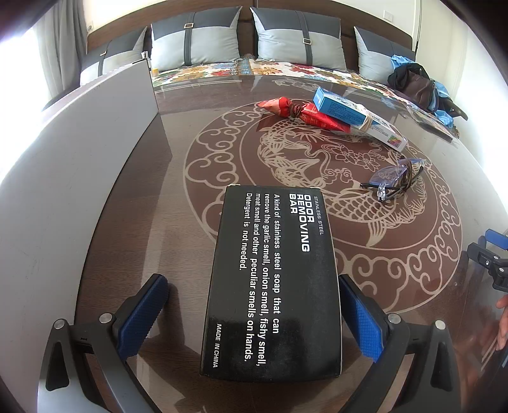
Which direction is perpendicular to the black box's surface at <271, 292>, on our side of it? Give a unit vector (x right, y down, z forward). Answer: (0.01, -0.64, -0.76)
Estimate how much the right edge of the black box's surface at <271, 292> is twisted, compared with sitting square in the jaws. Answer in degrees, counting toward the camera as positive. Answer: 2
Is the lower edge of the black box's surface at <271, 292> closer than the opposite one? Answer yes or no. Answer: yes
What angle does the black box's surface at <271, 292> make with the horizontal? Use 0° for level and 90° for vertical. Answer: 2°
